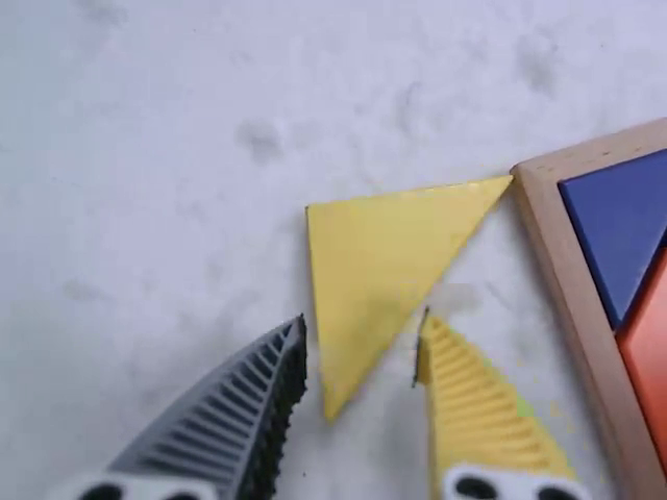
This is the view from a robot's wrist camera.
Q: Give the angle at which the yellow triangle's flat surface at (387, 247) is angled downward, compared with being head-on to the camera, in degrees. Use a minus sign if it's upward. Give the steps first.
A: Normal (right, down, forward): (-0.07, -0.24, -0.97)
Result: -14
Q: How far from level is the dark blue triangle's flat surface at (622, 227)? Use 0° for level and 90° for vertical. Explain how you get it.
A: Normal (right, down, forward): (-0.06, -0.17, -0.98)
Up: (-0.09, -0.15, -0.98)
Result: 2°.
